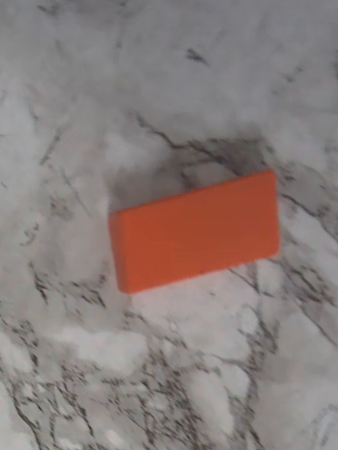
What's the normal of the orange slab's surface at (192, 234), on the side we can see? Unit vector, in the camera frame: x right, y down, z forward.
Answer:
[0.38, 0.00, -0.92]
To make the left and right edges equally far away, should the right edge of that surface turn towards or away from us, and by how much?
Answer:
Turn it towards us by 25 deg
